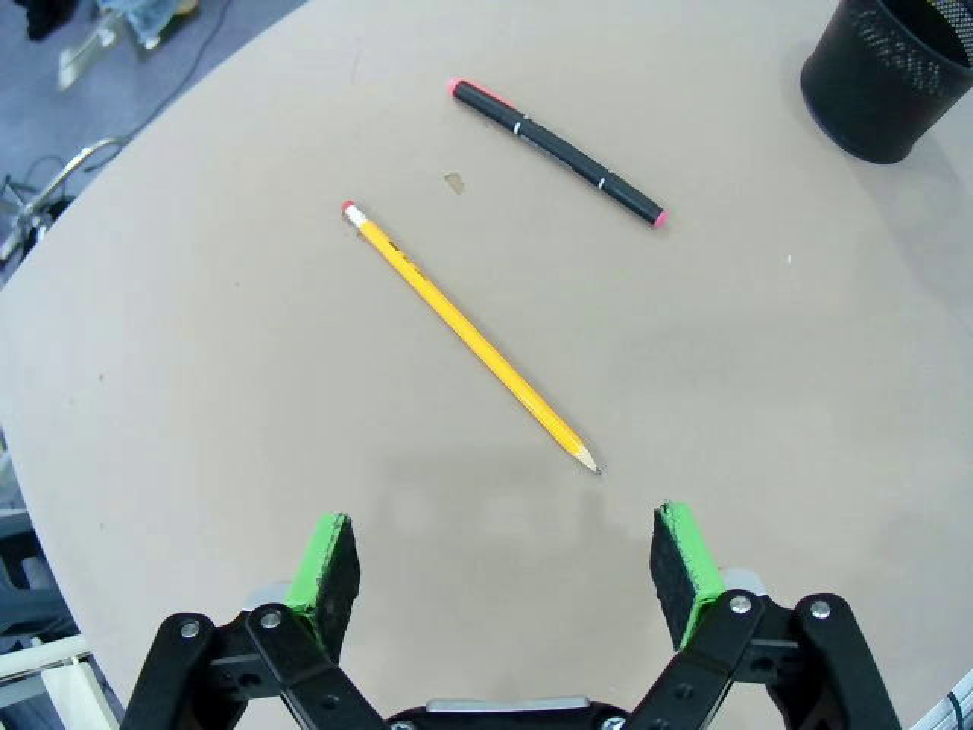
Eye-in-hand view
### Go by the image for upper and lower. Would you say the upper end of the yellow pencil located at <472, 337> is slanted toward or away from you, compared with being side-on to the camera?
Away from me.

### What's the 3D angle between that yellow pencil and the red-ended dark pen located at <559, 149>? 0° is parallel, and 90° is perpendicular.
7 degrees.

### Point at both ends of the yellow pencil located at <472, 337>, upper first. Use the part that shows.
<345, 203> and <599, 472>

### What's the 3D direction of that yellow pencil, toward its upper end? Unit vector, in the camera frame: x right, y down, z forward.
x=-0.67, y=-0.72, z=0.19

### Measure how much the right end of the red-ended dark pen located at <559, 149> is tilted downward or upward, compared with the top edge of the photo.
Downward by 33 degrees.

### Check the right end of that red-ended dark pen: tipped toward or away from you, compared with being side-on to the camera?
Toward me.

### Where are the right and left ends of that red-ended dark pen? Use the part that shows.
<663, 222> and <451, 82>

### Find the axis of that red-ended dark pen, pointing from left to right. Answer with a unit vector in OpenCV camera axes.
x=0.76, y=0.63, z=-0.18

